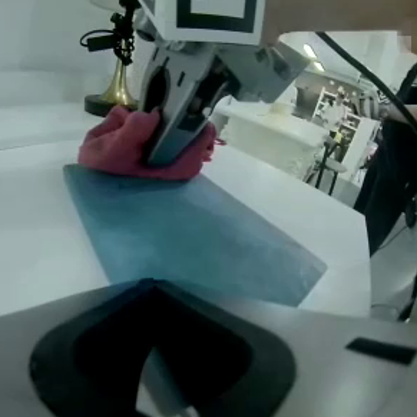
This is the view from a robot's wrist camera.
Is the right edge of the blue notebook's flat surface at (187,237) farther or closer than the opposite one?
Farther.
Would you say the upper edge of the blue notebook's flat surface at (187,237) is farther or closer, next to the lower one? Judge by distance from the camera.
Farther.
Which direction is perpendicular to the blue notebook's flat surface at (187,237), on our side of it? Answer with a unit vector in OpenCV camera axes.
[0.32, -0.77, -0.56]
